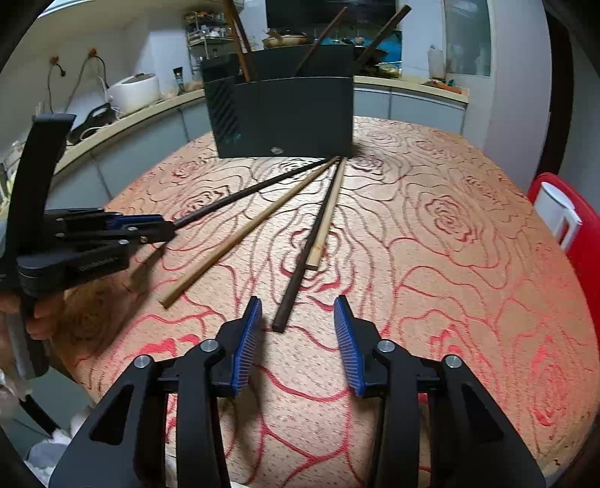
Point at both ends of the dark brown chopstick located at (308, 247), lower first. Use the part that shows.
(275, 331) and (339, 162)

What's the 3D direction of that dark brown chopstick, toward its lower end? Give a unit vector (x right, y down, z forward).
x=-0.28, y=0.66, z=-0.70

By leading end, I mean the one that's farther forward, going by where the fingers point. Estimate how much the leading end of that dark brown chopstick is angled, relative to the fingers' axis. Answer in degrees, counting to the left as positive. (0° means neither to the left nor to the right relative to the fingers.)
-19

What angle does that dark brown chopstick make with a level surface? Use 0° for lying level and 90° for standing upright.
0°

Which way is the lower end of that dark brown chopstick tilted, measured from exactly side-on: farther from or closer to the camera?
closer

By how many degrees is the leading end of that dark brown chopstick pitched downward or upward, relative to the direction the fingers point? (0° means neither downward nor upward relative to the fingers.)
29° up

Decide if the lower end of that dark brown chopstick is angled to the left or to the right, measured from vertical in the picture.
left

